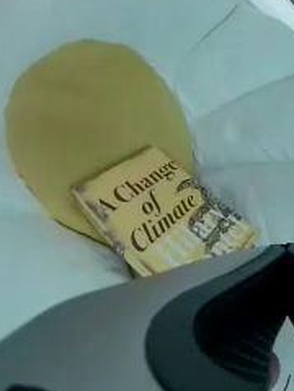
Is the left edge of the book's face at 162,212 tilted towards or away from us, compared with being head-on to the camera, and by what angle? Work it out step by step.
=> Normal (right, down, forward): (0.04, -0.53, -0.85)
Result: towards by 5 degrees
